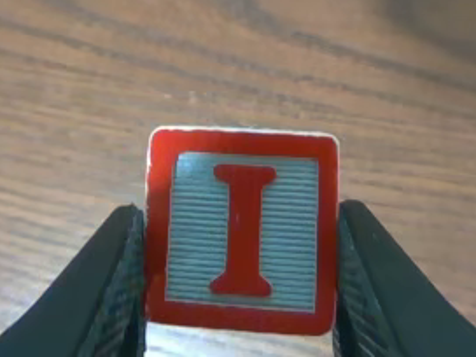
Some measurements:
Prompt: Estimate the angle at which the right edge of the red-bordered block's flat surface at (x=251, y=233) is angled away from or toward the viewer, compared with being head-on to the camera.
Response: Toward by 5°.

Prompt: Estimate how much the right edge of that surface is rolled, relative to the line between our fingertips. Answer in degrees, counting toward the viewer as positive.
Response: 7

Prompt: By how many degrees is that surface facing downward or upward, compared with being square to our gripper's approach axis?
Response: Up by 36°.

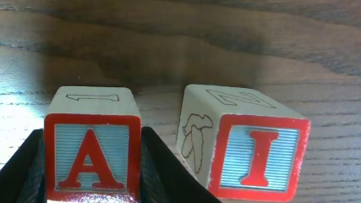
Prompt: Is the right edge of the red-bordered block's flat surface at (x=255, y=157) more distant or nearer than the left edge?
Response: More distant.

